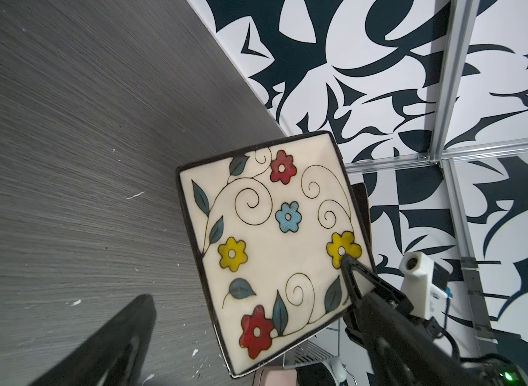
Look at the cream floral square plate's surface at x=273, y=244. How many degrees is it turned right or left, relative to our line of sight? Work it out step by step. Normal (right, down, forward): x=0.32, y=-0.13, z=-0.94
Result: 21 deg right
